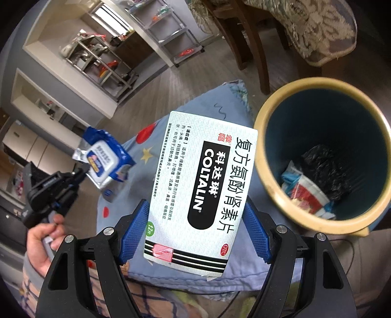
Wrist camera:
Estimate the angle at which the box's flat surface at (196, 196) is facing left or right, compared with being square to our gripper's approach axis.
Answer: 5 degrees left
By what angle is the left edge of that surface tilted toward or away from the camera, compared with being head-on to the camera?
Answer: 5 degrees away from the camera
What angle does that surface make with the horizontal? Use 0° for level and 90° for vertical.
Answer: 36 degrees
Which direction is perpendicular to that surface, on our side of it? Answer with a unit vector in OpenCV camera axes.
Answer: (-0.09, -0.08, -0.99)
